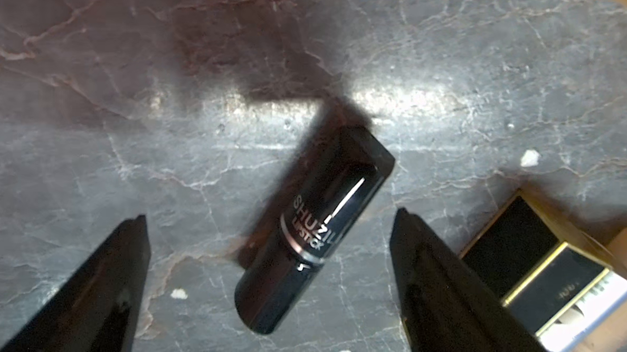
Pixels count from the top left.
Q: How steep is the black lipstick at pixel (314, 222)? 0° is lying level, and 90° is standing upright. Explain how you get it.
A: Ends: lower (246, 325); upper (372, 135)
Axis, upper to lower (right, down, forward): x=-0.52, y=0.71, z=0.47
Up: x=0.13, y=0.64, z=-0.75
Result: 2 degrees
